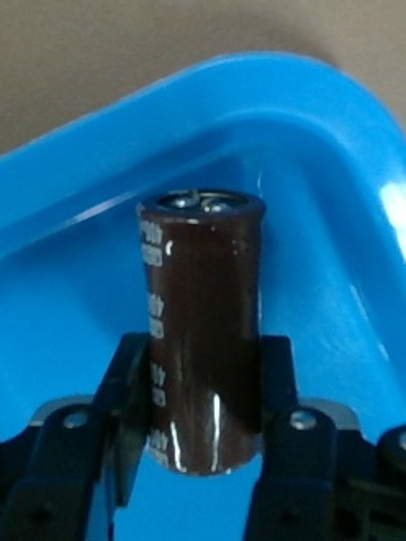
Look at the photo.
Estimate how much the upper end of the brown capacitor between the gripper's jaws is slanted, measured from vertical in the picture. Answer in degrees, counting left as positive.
1
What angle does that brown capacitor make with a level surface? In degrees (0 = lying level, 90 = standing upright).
0°
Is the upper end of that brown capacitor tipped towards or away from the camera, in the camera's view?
towards the camera
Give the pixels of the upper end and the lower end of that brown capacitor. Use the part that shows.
x=204, y=190 and x=207, y=474
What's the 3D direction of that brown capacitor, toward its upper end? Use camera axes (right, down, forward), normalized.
x=-0.02, y=-0.95, z=-0.33
